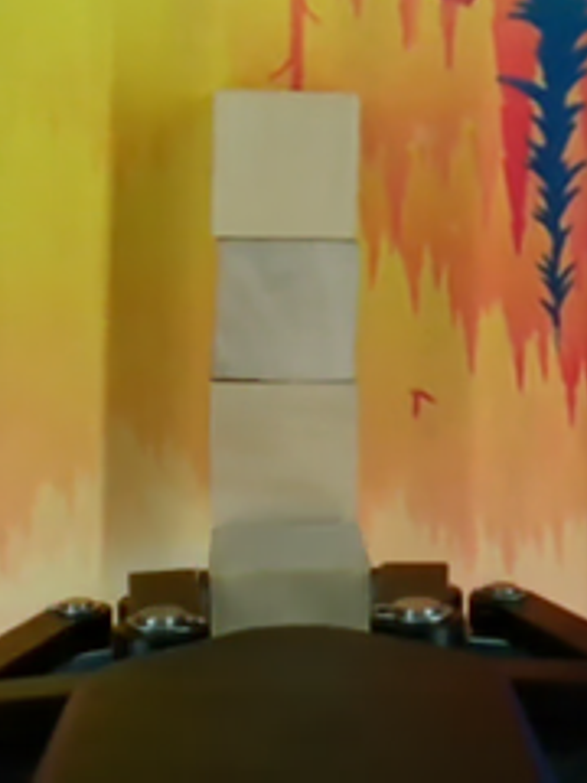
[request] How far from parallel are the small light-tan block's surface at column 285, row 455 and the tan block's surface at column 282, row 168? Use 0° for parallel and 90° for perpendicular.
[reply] 4 deg.
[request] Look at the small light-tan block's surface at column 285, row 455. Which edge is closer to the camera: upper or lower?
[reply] Upper.
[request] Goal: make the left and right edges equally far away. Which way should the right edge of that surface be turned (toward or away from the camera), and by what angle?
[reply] 0 deg.
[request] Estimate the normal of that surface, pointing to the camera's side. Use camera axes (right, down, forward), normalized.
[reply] x=0.01, y=0.18, z=-0.98
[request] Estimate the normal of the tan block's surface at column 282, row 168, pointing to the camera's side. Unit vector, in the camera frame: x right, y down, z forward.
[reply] x=0.04, y=0.13, z=-0.99
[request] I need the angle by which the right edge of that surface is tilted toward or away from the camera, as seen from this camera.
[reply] Away by 2 deg.
